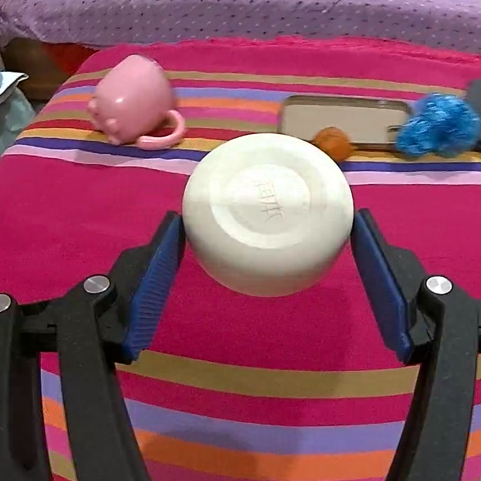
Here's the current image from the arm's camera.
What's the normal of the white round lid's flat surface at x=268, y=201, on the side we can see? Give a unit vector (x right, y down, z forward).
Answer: [0.02, -0.40, -0.92]
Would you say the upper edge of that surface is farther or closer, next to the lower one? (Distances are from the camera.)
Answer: Farther
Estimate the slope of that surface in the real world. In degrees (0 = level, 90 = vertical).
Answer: 12°
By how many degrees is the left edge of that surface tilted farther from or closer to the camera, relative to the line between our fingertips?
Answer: Closer by 4°
